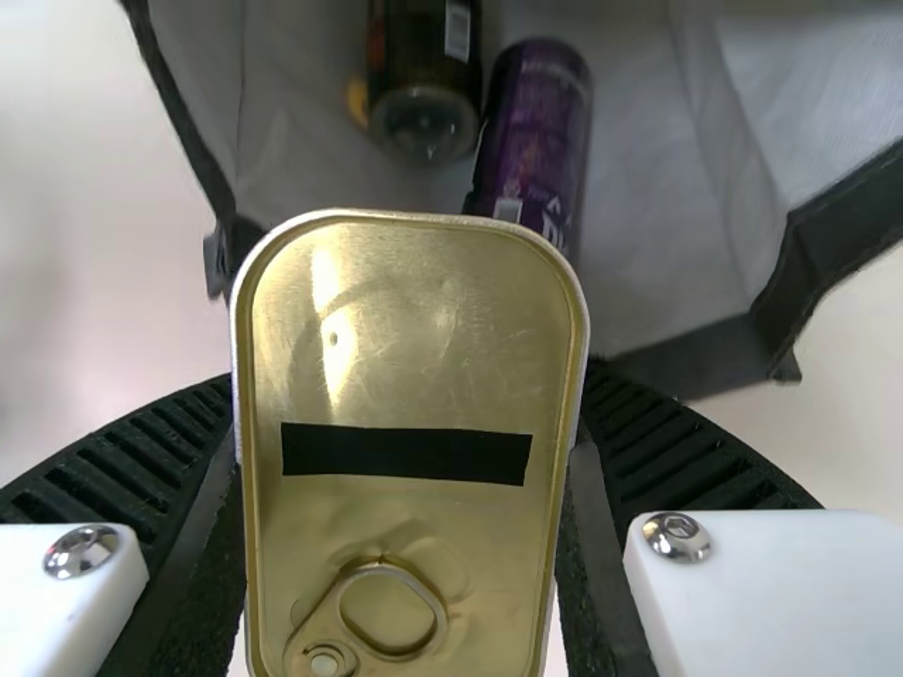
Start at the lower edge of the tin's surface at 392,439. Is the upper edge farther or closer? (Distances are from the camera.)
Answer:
closer
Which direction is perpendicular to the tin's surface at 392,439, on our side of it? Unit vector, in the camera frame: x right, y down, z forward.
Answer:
(0.04, 0.15, -0.99)
